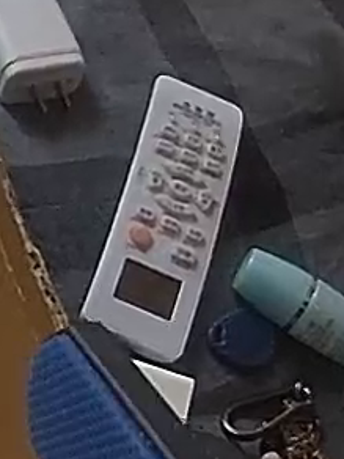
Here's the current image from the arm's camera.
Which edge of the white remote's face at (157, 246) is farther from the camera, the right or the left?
Right.
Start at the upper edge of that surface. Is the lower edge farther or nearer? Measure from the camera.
Nearer.
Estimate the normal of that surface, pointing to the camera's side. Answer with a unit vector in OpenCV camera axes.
(0.36, -0.41, -0.84)
